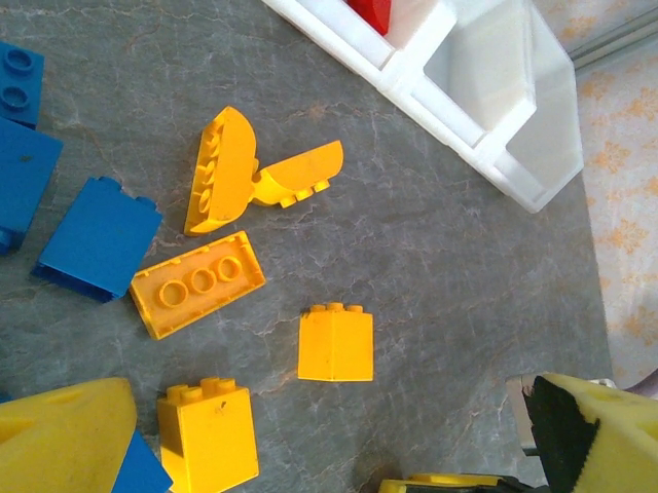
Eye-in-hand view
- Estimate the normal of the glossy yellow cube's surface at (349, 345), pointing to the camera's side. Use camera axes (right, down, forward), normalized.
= (0.61, -0.20, -0.76)
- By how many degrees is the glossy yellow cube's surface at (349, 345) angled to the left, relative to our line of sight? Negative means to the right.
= -41
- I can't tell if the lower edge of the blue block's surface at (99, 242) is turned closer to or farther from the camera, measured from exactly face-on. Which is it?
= closer to the camera
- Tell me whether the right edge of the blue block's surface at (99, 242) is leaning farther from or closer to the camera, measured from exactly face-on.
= farther from the camera
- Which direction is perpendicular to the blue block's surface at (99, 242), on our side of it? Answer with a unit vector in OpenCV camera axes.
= (0.65, -0.19, -0.73)
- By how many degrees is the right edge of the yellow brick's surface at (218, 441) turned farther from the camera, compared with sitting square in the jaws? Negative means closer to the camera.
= 40
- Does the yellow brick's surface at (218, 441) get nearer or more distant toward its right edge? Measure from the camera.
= more distant
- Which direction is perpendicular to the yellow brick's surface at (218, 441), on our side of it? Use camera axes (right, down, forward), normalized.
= (0.63, -0.18, -0.76)
